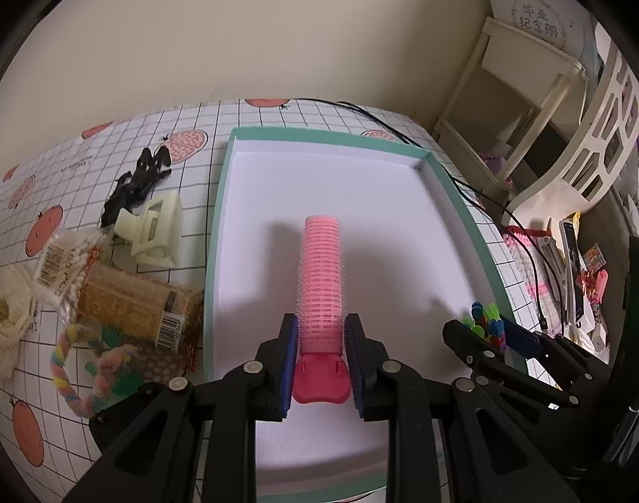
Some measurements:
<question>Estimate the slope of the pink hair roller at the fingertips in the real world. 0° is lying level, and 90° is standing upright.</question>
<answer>3 degrees</answer>
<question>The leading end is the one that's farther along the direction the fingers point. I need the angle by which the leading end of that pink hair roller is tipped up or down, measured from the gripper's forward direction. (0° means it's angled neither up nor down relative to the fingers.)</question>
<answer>up by 40 degrees</answer>
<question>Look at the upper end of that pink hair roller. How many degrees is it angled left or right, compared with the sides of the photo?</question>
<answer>0 degrees</answer>
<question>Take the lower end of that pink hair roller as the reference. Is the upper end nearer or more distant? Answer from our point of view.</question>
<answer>more distant</answer>
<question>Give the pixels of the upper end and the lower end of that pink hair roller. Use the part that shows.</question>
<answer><320, 215> and <321, 404></answer>
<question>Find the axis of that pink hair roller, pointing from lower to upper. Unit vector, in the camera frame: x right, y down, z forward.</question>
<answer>x=0.00, y=-0.81, z=0.59</answer>
